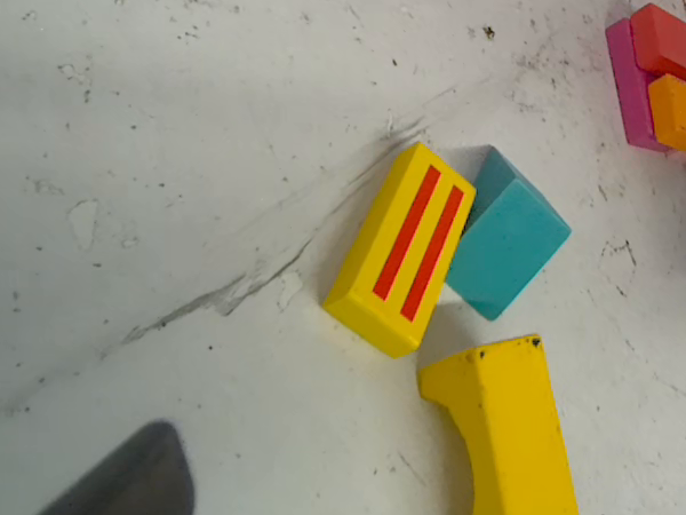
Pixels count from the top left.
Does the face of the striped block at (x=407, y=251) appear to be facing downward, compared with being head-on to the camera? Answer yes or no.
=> no
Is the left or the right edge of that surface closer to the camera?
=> left
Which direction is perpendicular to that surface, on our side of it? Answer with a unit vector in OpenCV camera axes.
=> [0.48, -0.27, -0.84]
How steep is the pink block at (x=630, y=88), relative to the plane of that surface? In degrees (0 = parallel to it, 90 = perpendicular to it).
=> 2°
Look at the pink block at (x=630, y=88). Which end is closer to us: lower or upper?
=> lower
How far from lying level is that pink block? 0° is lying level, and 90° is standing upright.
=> 2°
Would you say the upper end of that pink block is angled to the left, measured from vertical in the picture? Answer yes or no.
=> yes
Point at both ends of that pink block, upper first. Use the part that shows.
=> (x=615, y=21) and (x=646, y=154)
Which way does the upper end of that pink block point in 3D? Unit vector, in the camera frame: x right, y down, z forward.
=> [-0.07, -0.95, 0.30]
